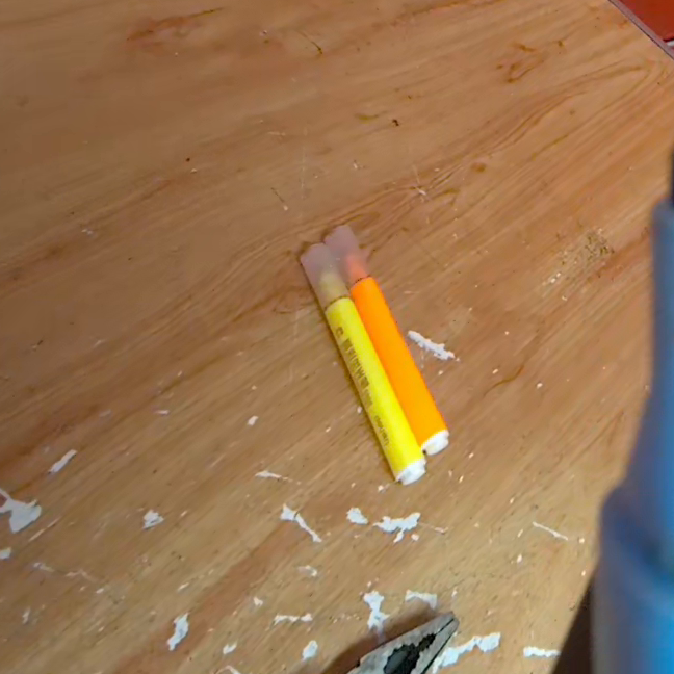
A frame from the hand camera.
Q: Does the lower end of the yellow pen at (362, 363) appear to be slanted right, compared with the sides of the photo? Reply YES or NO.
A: YES
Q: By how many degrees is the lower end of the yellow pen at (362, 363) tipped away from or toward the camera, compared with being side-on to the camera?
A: toward the camera by 23°
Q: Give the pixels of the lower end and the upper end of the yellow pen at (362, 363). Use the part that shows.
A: (415, 481) and (310, 246)
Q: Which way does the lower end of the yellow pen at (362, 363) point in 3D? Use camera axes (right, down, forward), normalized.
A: x=0.39, y=0.82, z=-0.42
